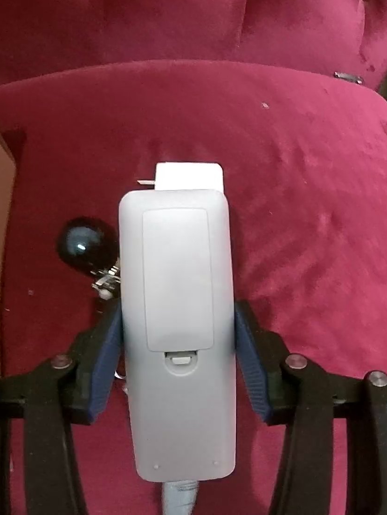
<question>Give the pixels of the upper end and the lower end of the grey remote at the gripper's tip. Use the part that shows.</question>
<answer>(171, 162) and (187, 514)</answer>
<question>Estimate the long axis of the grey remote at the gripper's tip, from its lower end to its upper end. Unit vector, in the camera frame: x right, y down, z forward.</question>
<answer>[-0.05, -1.00, 0.07]</answer>
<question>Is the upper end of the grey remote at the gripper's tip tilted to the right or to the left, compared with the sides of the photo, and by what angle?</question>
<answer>3° left</answer>
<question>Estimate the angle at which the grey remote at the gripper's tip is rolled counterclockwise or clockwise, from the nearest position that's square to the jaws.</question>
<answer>3° CCW</answer>
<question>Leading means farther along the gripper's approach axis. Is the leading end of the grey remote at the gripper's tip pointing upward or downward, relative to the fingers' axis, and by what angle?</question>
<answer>66° up</answer>
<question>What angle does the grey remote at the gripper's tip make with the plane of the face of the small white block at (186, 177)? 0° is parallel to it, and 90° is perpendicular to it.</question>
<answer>12°</answer>
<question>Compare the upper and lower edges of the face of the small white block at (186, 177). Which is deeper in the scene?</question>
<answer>Upper</answer>
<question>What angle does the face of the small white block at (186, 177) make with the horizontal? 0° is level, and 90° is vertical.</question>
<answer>3°</answer>
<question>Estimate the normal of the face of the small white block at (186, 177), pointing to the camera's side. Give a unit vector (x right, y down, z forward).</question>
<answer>[0.02, -0.28, -0.96]</answer>
